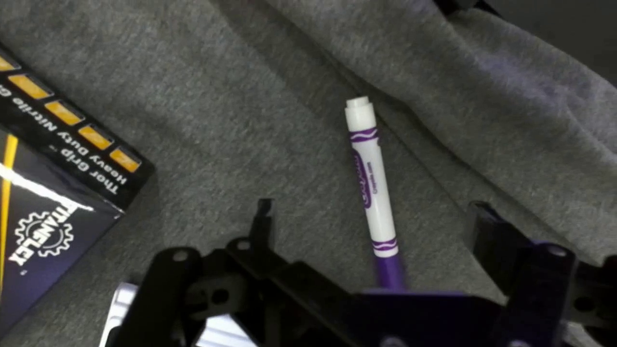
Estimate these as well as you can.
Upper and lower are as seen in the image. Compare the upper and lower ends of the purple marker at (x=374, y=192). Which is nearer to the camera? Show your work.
Ends: upper (x=354, y=98); lower (x=395, y=292)
Axis, lower to upper (right, down, forward): [-0.23, -0.95, -0.20]
Result: the upper end
